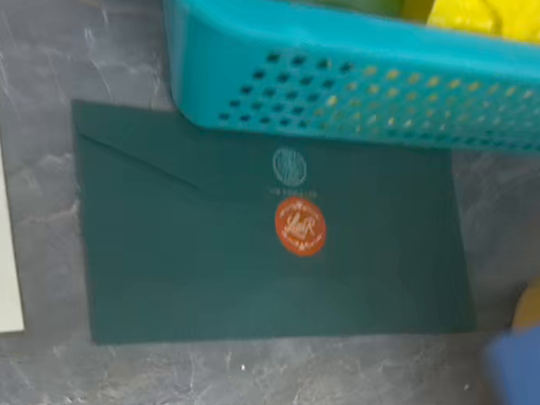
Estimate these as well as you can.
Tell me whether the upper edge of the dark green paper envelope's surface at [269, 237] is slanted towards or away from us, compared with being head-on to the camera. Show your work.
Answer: Normal (right, down, forward): (0.40, -0.41, -0.82)
Result: Away.
